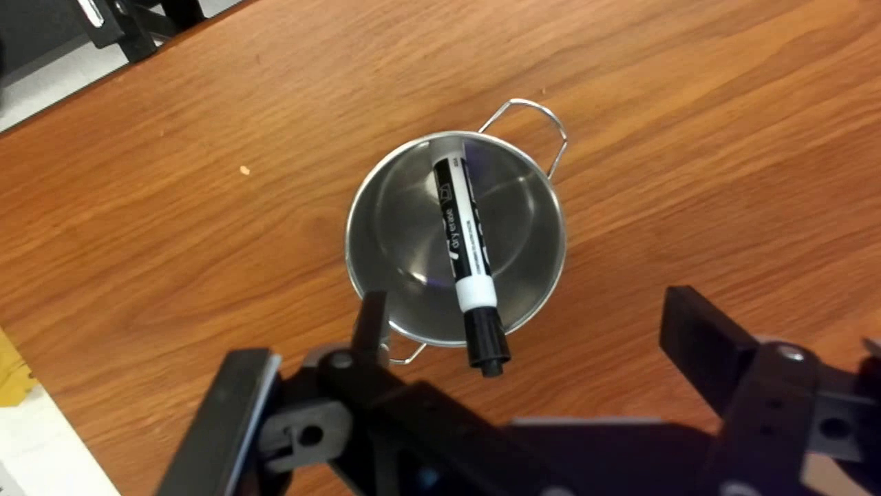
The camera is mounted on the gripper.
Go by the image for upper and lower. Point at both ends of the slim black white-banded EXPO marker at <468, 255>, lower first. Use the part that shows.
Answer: <495, 376> and <442, 137>
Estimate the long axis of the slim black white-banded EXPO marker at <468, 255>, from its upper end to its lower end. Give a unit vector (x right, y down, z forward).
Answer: (0.19, 0.94, -0.27)
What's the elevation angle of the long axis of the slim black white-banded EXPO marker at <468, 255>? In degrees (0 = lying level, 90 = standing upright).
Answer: 31 degrees
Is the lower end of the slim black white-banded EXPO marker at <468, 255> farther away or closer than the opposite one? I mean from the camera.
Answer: Closer
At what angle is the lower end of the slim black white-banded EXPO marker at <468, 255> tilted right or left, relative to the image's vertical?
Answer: 12 degrees right
